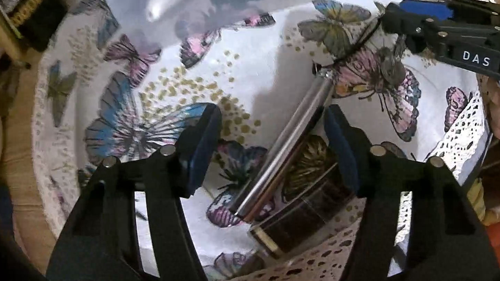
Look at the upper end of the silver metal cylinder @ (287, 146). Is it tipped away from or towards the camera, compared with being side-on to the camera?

Away

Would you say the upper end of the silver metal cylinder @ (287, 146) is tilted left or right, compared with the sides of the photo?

Right

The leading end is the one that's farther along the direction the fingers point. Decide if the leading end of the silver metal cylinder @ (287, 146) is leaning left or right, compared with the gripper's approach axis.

Right

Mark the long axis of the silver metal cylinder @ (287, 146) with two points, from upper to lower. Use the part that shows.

(331, 70) and (238, 217)

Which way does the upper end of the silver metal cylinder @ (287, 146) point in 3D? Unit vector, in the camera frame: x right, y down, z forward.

[0.57, -0.80, 0.19]

